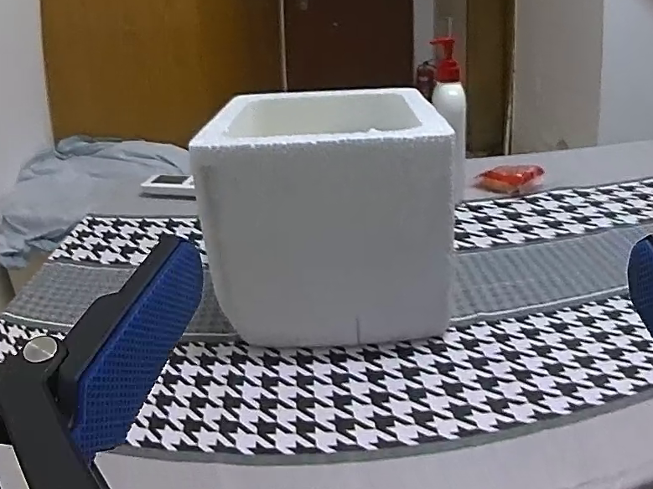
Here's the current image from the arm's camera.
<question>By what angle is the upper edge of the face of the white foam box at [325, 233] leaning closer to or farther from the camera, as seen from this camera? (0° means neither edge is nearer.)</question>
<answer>26 degrees closer to the camera.</answer>
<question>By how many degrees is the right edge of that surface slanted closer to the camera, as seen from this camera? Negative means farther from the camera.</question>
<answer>1</answer>
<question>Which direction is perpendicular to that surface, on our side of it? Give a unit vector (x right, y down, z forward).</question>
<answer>(-0.01, 0.45, -0.89)</answer>
